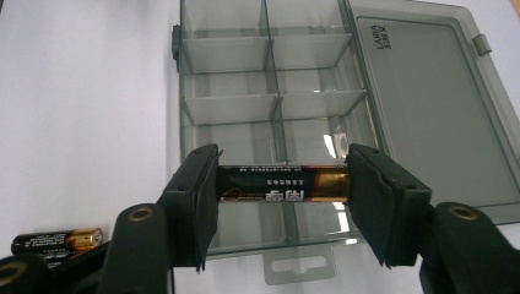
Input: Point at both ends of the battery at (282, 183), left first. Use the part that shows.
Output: (216, 182) and (349, 184)
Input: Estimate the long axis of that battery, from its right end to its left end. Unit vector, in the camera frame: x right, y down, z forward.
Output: [-1.00, -0.02, 0.00]
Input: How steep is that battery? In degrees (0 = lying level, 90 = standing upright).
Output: 3°
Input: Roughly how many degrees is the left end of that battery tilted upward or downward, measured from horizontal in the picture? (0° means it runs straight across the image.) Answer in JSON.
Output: {"direction": "up", "degrees": 1}
